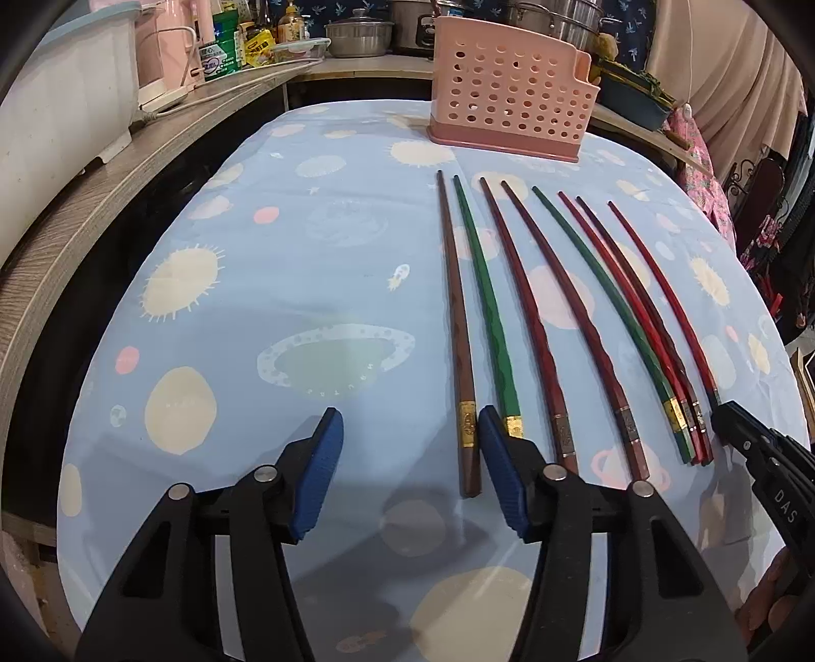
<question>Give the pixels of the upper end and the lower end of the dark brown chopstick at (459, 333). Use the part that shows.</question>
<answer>(439, 170) and (470, 496)</answer>
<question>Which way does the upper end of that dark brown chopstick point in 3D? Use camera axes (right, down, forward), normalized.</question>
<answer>(0.01, -0.83, 0.56)</answer>
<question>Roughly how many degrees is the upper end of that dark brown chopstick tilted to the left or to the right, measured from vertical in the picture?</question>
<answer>to the left by 5°</answer>
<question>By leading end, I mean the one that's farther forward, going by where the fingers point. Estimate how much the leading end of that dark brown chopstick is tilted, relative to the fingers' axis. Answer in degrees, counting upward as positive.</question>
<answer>41</answer>
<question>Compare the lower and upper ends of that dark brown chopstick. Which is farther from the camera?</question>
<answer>the upper end</answer>
